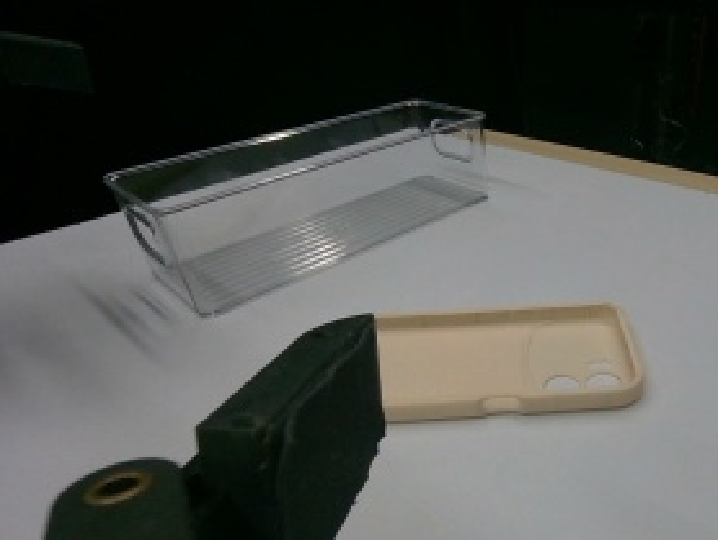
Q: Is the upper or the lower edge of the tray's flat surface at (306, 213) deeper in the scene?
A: the lower edge
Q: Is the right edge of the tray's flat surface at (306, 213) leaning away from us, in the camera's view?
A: yes
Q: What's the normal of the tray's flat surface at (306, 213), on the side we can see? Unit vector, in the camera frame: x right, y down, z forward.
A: (0.55, 0.29, -0.78)
